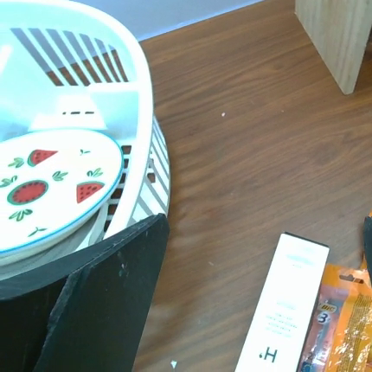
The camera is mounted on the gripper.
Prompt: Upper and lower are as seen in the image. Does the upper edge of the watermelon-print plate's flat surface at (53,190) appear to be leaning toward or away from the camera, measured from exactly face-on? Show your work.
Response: Normal (right, down, forward): x=-0.26, y=-0.68, z=-0.68
Result: Away

